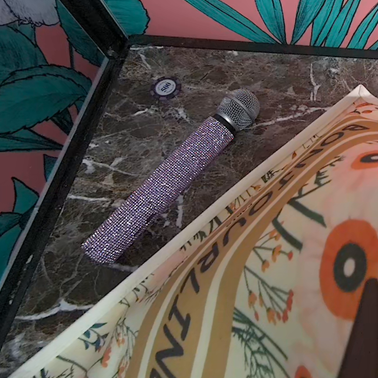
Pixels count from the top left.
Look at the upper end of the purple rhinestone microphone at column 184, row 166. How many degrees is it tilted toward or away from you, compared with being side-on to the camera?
away by 2 deg
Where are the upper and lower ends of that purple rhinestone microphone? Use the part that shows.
column 254, row 95 and column 92, row 259
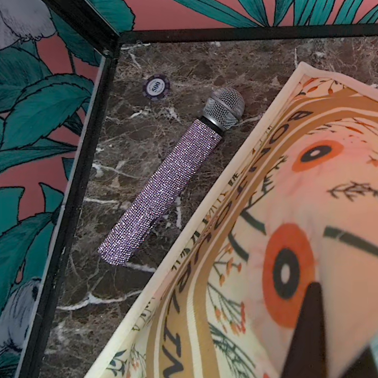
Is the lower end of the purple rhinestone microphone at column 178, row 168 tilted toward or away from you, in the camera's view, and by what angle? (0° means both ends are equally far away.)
away by 6 deg
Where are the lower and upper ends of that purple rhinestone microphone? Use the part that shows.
column 107, row 262 and column 236, row 91
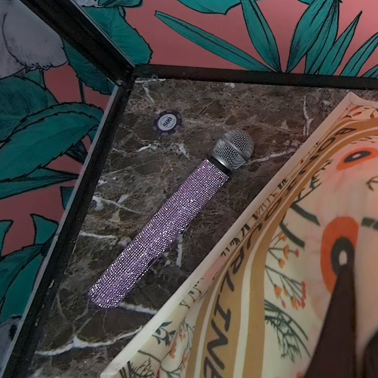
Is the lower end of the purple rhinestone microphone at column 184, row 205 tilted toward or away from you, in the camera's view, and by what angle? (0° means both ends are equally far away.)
away by 11 deg
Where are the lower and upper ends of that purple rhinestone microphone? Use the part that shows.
column 95, row 304 and column 247, row 134
